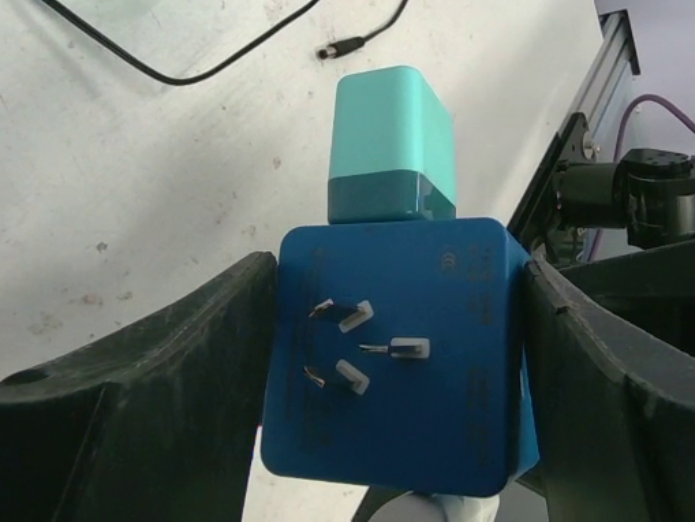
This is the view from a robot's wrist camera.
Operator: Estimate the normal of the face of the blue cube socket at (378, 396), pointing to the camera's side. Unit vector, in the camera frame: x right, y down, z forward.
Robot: [-0.39, -0.15, -0.91]
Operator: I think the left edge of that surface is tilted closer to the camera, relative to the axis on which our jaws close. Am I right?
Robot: Nope
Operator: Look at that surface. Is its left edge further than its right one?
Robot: Yep
